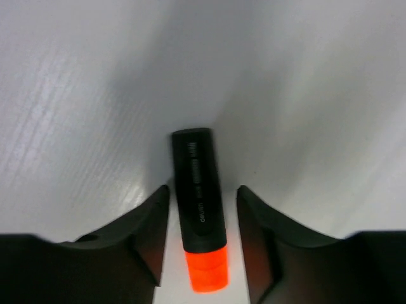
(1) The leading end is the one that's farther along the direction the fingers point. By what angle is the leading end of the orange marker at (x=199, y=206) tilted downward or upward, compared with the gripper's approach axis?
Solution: 47 degrees upward
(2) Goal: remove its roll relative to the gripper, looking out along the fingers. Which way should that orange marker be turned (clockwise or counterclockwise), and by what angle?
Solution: turn it 7 degrees clockwise
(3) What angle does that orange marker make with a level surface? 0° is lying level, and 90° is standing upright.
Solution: 13 degrees
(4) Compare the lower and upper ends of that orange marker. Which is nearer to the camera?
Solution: the upper end
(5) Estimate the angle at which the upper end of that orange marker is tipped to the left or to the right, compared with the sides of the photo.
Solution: 6 degrees to the left
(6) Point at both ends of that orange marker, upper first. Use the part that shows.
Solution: (x=192, y=129) and (x=208, y=291)
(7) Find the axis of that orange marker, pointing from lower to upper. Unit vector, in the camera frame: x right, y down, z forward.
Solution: x=-0.10, y=-0.99, z=-0.09
